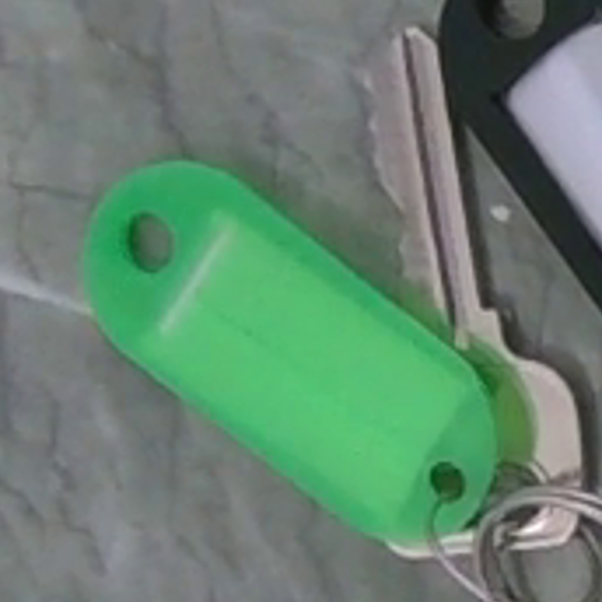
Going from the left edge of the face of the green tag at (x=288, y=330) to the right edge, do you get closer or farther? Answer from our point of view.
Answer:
closer
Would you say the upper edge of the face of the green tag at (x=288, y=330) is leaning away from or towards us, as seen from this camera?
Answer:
towards us
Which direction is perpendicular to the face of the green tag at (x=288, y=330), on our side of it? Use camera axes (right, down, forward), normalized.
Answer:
x=-0.48, y=0.11, z=-0.87
